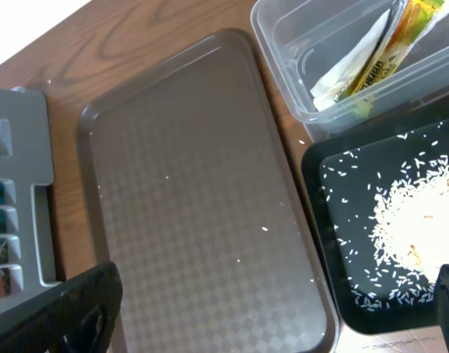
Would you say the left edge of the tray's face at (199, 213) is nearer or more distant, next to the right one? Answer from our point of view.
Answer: more distant
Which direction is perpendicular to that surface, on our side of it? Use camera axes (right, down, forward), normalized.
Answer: x=-0.47, y=-0.12, z=-0.87
